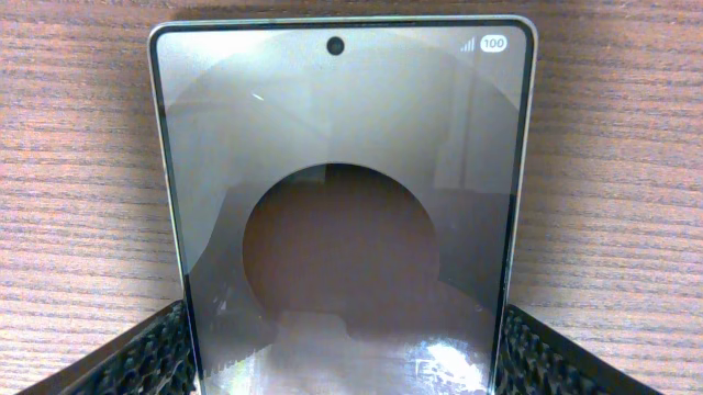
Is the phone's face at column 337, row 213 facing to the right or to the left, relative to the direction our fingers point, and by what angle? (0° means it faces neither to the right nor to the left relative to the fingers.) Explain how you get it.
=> Normal (right, down, forward): (-0.02, 0.28, -0.96)
Fingers: (0.01, -0.44, 0.90)
Result: To the left by 1 degree
